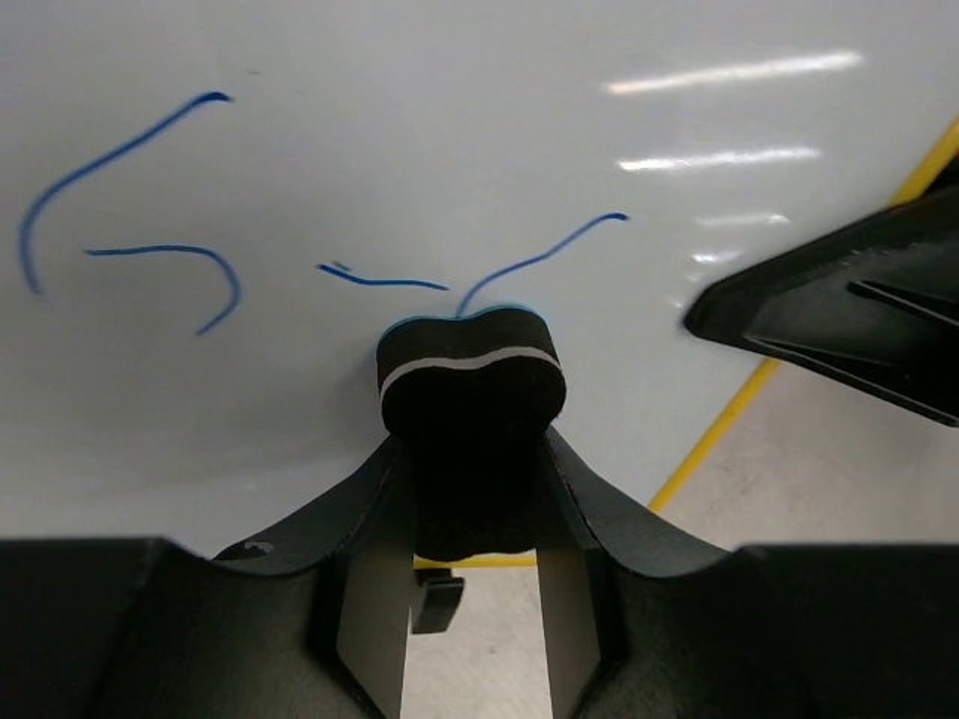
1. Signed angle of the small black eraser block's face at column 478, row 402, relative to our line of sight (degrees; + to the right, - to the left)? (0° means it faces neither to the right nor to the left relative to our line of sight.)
8
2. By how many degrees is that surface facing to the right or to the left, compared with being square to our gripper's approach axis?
7 degrees to the right.
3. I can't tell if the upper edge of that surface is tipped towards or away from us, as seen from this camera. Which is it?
Towards us.
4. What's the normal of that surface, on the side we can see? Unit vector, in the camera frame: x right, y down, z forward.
x=0.10, y=0.58, z=-0.81
